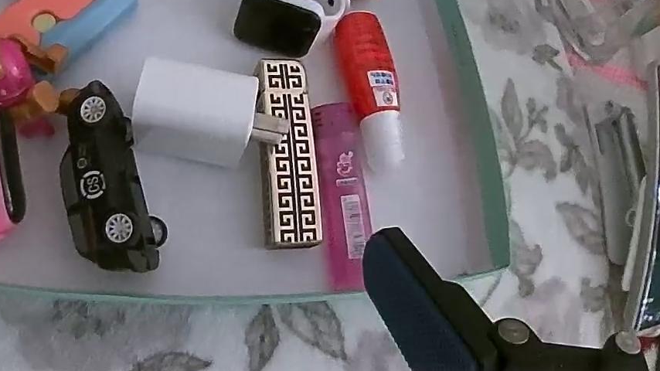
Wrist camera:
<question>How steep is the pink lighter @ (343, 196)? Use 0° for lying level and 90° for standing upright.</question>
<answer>4°</answer>
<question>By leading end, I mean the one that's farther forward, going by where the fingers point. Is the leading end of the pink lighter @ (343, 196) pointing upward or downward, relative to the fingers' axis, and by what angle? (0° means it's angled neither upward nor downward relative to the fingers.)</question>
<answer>Up by 53°</answer>
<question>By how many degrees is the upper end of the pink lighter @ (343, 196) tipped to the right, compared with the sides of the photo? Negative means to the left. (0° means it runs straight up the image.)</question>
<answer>-4</answer>
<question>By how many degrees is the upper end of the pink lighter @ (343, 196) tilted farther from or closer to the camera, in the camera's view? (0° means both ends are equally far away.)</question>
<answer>Farther by 9°</answer>
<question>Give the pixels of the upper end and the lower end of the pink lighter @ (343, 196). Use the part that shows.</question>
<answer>(334, 102) and (347, 291)</answer>
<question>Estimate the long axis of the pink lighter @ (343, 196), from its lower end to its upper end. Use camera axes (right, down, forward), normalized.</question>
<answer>[-0.08, -0.98, 0.17]</answer>
